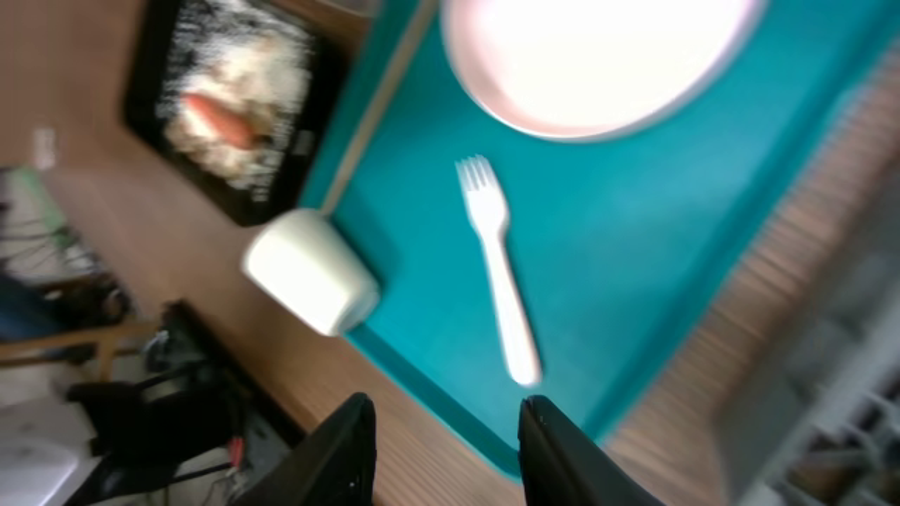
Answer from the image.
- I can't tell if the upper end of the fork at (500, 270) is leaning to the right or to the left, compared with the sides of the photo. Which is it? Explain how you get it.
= Ends: upper (475, 156); lower (526, 386)
Result: Left.
